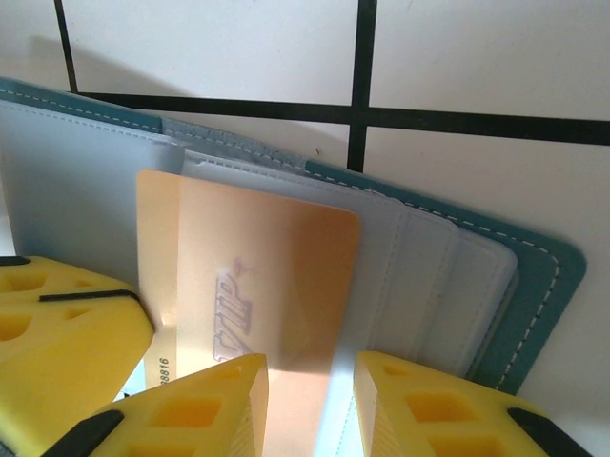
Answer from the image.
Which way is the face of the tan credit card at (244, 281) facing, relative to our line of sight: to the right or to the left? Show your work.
Normal (right, down, forward): x=-0.30, y=0.34, z=-0.89
Result: Left.
